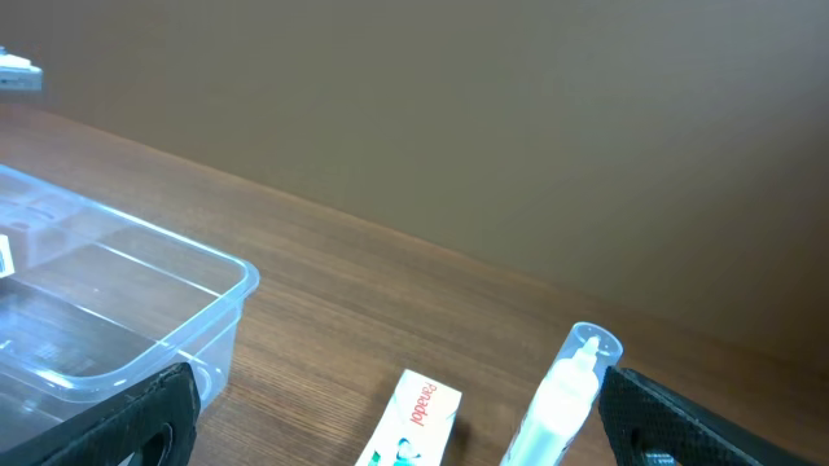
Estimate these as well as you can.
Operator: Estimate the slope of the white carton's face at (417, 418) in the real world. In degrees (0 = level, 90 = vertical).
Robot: 3°
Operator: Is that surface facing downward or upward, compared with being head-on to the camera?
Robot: up
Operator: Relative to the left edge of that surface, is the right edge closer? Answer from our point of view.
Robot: no
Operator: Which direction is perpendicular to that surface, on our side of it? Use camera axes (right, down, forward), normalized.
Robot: x=0.26, y=-0.90, z=-0.36
